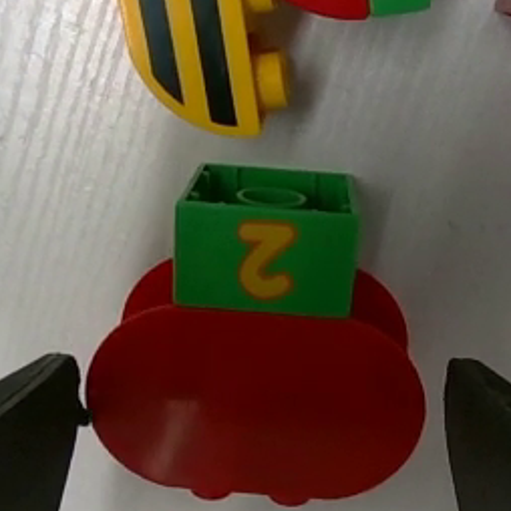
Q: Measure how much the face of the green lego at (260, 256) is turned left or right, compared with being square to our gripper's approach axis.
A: Left by 1 degree
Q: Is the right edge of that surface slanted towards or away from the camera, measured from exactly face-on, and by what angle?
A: Towards by 3 degrees
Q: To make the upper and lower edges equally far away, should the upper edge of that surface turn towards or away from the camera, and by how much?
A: Turn it away from the camera by 18 degrees
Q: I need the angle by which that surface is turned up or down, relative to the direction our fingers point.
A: Up by 30 degrees
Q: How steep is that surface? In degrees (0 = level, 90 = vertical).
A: 0 degrees
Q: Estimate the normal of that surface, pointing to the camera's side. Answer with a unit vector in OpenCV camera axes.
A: (-0.06, 0.31, -0.95)
